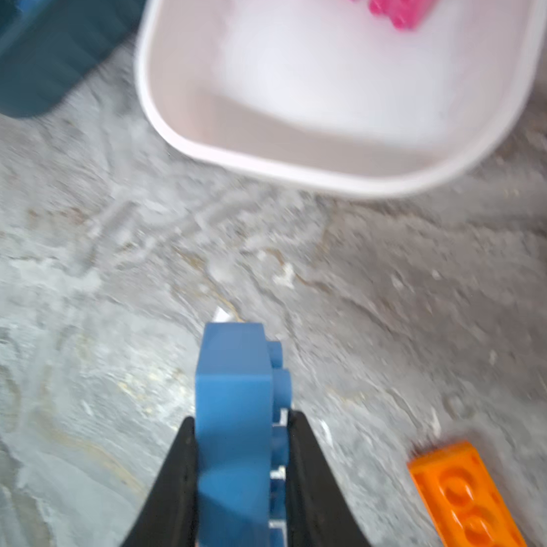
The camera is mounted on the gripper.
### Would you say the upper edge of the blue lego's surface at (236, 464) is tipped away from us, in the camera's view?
no

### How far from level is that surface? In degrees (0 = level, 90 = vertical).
17 degrees

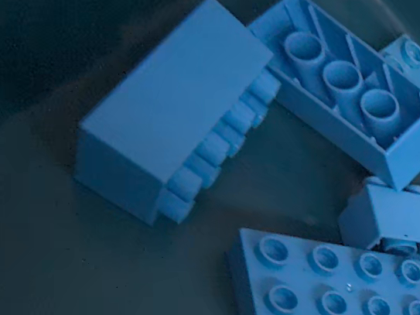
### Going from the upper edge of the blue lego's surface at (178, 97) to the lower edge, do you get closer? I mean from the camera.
yes

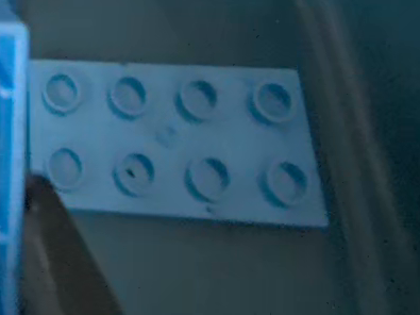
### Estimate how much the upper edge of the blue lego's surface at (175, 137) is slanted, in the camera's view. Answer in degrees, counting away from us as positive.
9

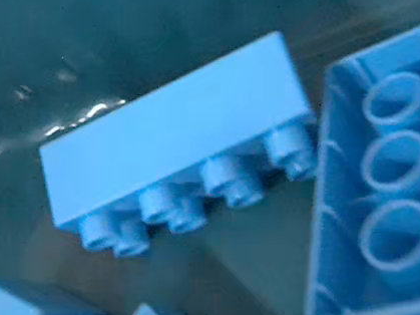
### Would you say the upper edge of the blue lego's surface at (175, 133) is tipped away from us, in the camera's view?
yes

